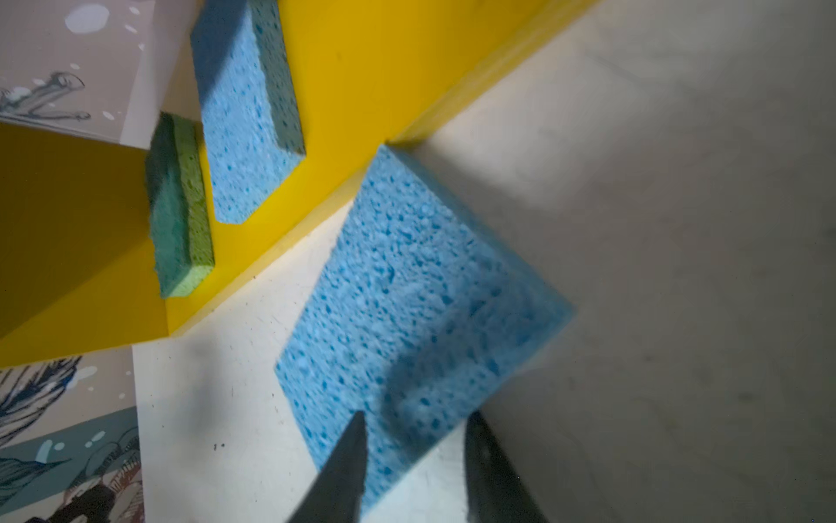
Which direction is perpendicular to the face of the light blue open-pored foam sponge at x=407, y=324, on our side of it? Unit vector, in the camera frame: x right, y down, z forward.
[-0.61, 0.05, -0.79]
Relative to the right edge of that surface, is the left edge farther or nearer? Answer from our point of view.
Farther.
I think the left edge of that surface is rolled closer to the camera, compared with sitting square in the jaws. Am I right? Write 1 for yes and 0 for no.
0
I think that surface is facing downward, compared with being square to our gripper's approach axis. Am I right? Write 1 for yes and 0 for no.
0
